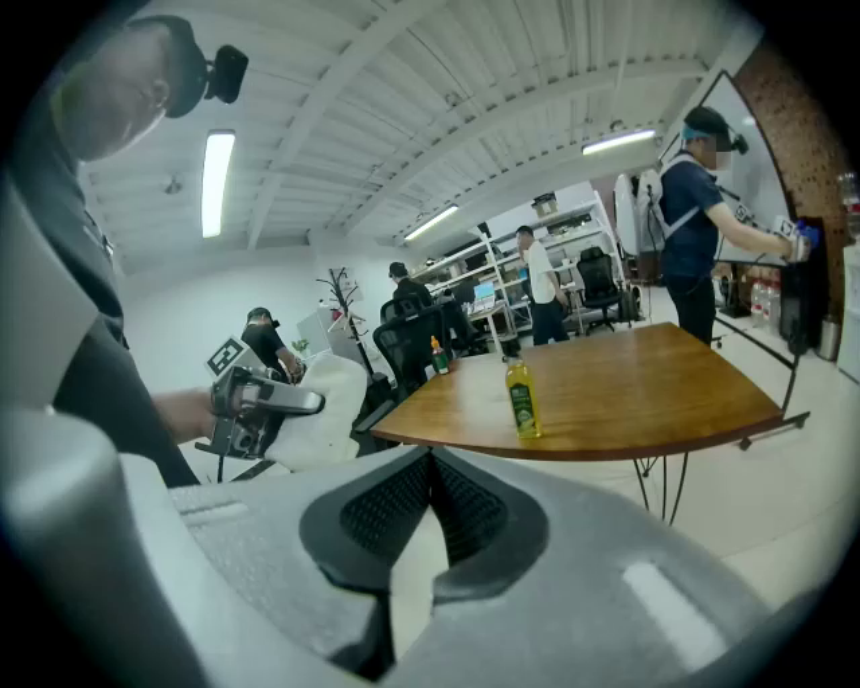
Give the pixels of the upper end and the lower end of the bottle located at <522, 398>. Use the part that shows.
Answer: <514, 360> and <529, 438>
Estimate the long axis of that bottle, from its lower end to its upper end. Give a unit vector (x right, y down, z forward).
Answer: x=-0.31, y=-0.94, z=-0.16
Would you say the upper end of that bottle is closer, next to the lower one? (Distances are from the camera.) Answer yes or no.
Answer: Yes.
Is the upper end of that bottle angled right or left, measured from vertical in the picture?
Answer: Left.
